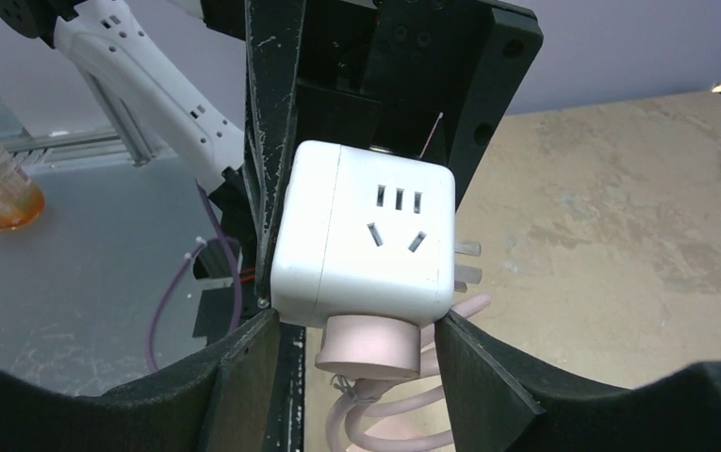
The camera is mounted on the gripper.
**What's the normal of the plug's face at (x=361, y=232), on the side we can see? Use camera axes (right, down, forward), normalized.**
x=0.13, y=-0.39, z=-0.91

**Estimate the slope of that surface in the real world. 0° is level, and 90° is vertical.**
25°

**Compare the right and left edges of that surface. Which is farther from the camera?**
right

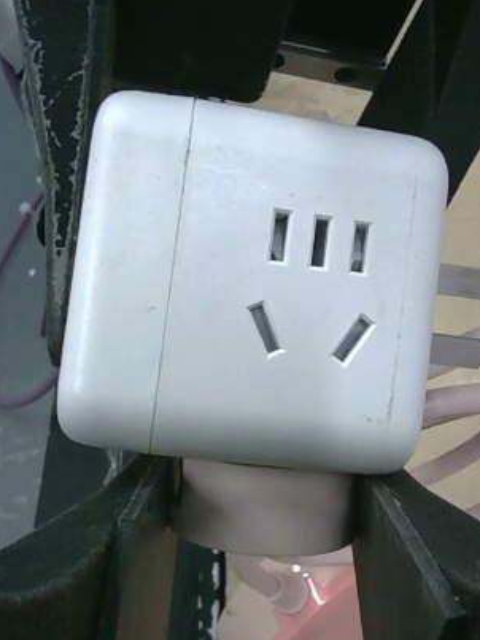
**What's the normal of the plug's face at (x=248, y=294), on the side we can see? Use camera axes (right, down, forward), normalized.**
x=0.10, y=-0.02, z=-0.99

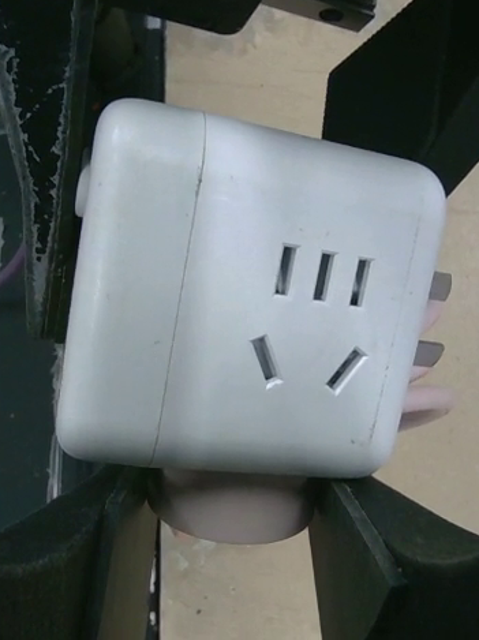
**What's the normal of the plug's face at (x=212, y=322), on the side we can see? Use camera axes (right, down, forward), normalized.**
x=0.21, y=0.18, z=-0.96

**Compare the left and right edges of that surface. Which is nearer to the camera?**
left

